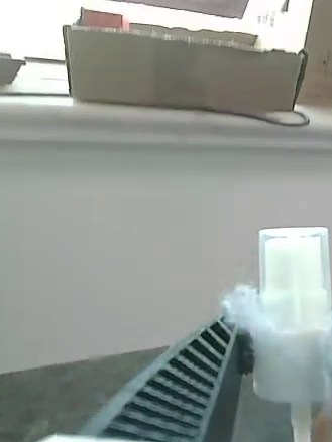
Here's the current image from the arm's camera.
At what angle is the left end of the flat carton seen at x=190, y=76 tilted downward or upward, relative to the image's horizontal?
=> 8 degrees upward
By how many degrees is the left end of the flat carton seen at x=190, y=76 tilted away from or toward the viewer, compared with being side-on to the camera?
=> 4 degrees toward the viewer
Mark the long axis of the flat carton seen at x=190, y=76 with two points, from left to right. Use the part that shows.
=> x=64, y=59 and x=303, y=91
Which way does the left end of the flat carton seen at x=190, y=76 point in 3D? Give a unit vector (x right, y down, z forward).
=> (-1.00, -0.04, -0.02)
